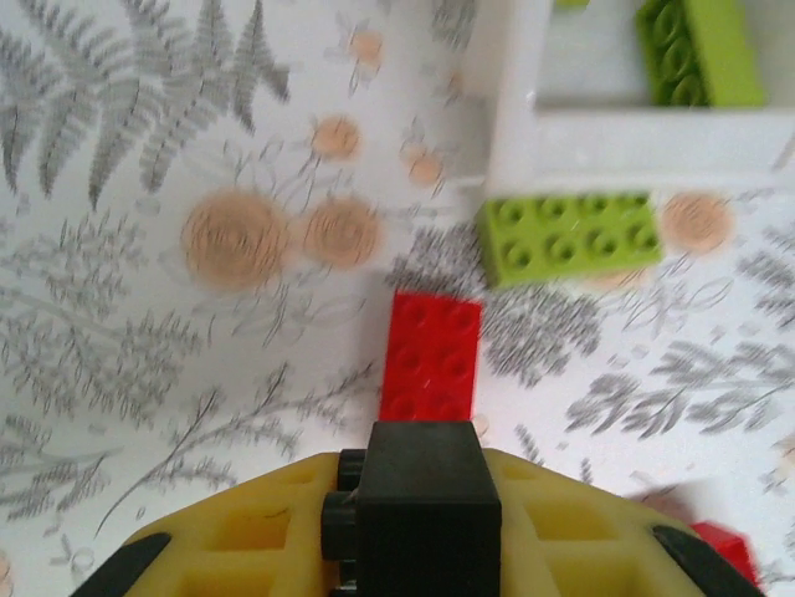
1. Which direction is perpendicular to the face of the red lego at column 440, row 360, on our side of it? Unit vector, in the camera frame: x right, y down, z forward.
[0.08, -0.16, -0.98]
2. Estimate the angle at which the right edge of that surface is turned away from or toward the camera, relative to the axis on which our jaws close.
6 degrees away from the camera.
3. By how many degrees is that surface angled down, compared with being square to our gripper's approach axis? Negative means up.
-35
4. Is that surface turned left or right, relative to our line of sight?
Right.
